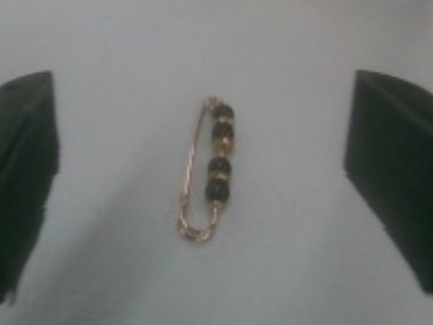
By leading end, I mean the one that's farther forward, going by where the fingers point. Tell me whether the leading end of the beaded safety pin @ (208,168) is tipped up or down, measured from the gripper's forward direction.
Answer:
up
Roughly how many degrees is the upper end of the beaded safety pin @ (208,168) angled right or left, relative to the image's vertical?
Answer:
right by 11°
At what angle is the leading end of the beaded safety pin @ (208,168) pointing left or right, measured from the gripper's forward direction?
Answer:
right by 15°
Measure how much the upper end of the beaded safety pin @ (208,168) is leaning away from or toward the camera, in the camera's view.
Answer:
away by 33°
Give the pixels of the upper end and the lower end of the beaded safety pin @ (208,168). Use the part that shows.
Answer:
(222,98) and (194,241)
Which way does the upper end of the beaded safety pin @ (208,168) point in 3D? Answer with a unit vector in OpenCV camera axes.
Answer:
(0.16, -0.83, 0.54)
